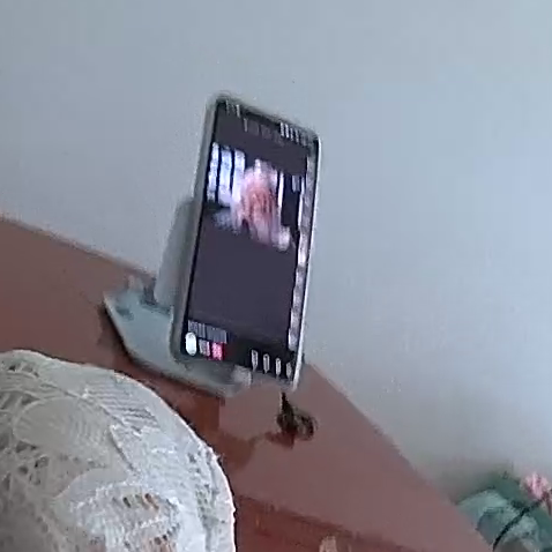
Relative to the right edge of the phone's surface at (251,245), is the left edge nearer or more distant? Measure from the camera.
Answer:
Nearer.
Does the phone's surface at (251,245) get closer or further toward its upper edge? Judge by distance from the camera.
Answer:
Further.
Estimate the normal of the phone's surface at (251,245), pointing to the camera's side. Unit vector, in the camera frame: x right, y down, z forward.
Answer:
[0.55, -0.23, -0.81]
